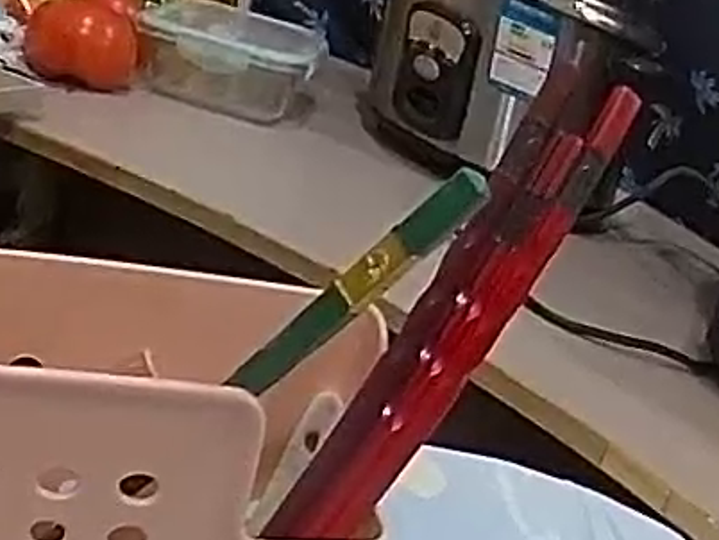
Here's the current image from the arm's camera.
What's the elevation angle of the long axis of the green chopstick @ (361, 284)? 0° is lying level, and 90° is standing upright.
60°.
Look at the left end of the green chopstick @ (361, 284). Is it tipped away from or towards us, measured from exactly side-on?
Away.
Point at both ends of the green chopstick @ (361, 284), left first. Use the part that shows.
(236, 391) and (481, 175)
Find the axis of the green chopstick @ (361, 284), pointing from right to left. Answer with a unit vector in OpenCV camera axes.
x=-0.72, y=0.61, z=0.33
